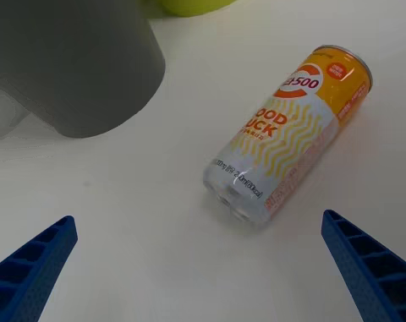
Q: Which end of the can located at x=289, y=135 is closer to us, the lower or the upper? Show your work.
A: Ends: upper x=354, y=54; lower x=229, y=210
Axis, lower to upper (right, down, forward): (0.65, -0.74, 0.20)
Result: Lower
